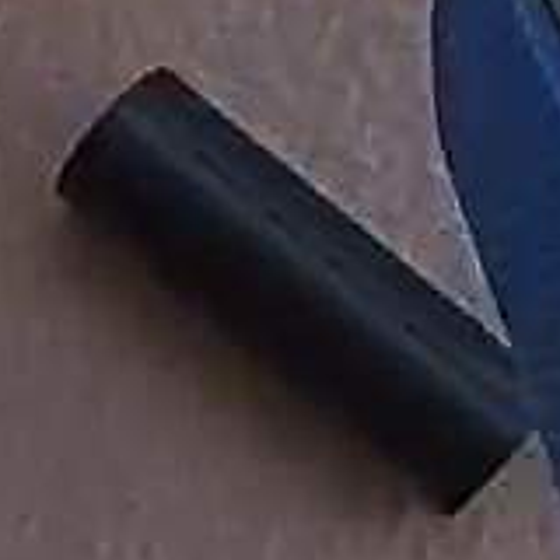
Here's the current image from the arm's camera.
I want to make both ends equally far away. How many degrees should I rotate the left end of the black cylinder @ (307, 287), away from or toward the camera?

turn it toward the camera by 4 deg

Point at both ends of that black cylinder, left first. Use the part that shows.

(107, 111) and (510, 458)

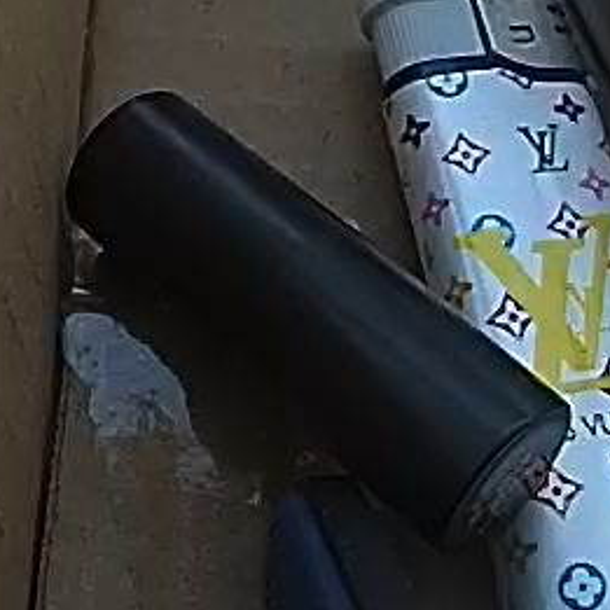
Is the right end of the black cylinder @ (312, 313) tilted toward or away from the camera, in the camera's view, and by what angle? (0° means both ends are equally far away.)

toward by 26 deg

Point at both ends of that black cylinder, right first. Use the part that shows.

(523, 507) and (98, 121)

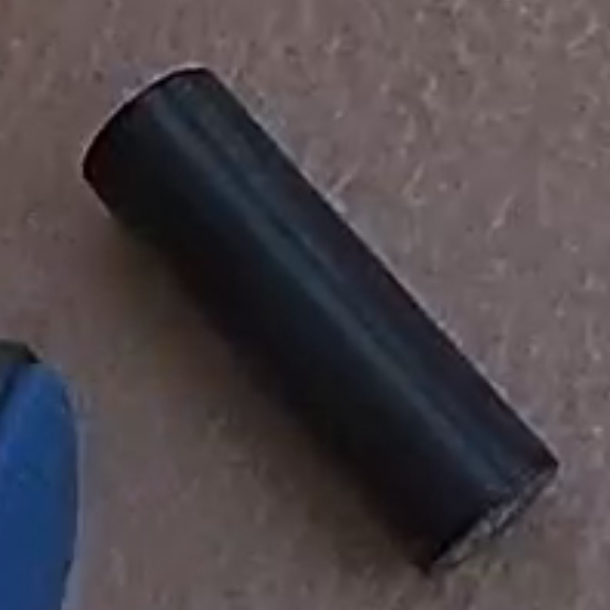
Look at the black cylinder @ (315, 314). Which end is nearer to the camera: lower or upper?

lower

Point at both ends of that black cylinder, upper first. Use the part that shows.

(125, 98) and (510, 526)

